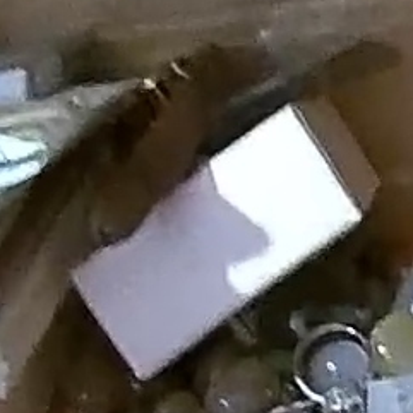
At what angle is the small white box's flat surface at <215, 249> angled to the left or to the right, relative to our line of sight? 10 deg to the left
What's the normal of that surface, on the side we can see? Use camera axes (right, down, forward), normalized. [-0.19, 0.17, -0.97]
